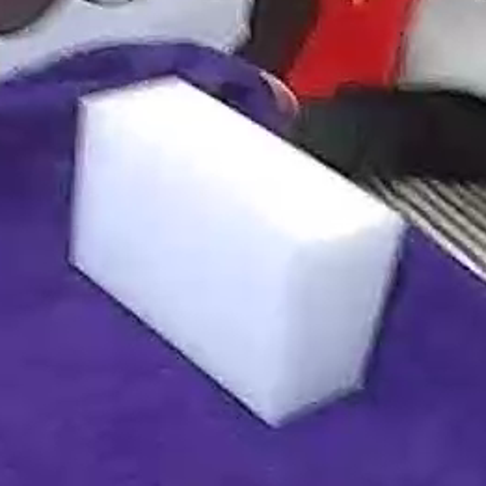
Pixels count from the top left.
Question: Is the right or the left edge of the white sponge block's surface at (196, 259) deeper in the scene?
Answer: Left.

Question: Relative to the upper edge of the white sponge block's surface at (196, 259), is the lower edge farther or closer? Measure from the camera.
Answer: Farther.

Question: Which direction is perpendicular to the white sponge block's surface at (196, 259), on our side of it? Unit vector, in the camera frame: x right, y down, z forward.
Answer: [-0.72, 0.22, -0.66]

